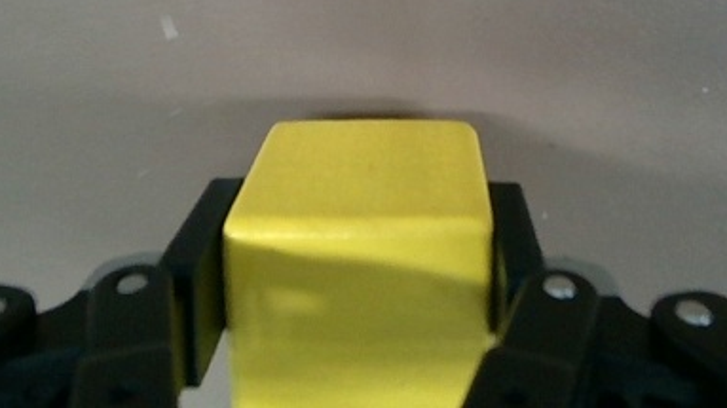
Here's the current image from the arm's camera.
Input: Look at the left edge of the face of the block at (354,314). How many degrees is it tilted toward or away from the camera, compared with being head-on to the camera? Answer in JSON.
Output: {"direction": "away", "degrees": 3}
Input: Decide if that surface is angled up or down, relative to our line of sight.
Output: down
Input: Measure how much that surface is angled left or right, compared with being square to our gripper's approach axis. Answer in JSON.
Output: {"direction": "right", "degrees": 2}
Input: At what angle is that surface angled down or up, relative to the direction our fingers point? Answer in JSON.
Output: {"direction": "down", "degrees": 1}
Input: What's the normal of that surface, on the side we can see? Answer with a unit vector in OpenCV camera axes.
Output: x=-0.03, y=0.44, z=-0.90
